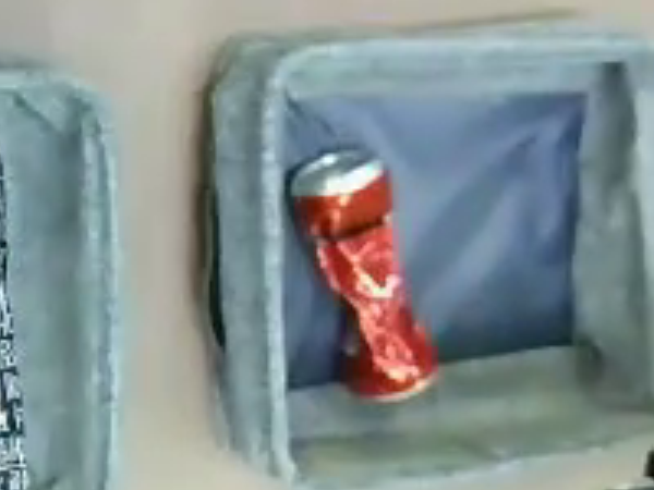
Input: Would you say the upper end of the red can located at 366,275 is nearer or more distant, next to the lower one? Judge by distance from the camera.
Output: Nearer.
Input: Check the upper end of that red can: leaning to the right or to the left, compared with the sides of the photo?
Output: To the left.
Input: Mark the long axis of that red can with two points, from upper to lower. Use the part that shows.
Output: 323,154 and 405,396
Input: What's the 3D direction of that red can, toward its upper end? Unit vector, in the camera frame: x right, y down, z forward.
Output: [-0.32, -0.88, -0.34]
